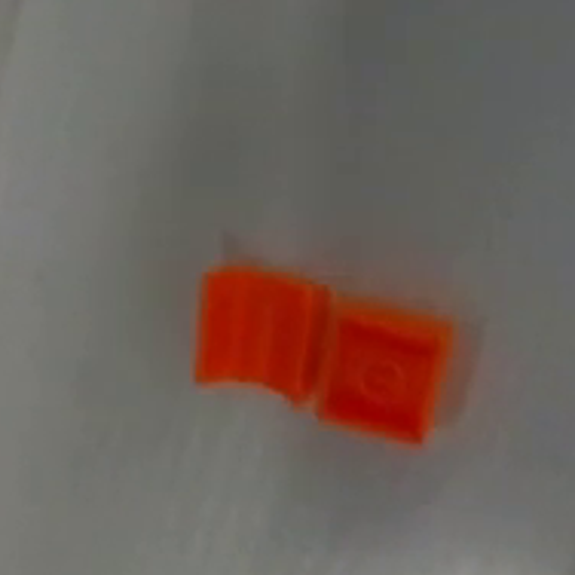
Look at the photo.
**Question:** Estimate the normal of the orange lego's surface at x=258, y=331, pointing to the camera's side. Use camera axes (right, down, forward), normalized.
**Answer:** [-0.21, 0.09, -0.97]

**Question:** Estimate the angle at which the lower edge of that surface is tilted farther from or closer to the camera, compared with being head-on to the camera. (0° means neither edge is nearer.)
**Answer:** 7° farther

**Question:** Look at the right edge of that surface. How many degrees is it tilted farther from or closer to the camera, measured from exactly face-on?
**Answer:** 14° closer

